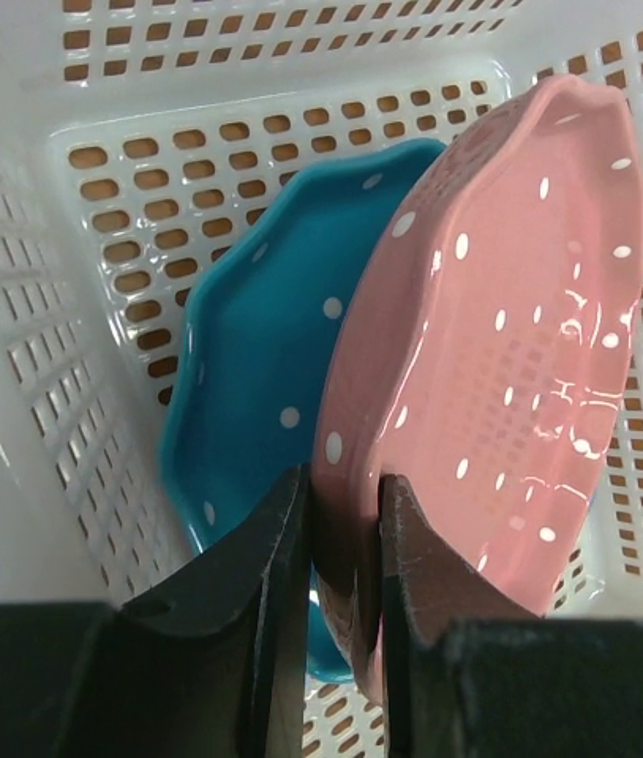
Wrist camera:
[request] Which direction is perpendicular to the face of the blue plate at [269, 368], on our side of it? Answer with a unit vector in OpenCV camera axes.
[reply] (0.49, 0.13, -0.86)
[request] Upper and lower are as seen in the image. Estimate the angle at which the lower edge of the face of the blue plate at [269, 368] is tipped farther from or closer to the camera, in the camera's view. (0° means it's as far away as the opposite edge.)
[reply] 7 deg farther
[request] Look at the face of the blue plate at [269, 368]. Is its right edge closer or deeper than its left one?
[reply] Deeper
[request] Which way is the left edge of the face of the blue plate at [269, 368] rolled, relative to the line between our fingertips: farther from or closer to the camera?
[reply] Closer
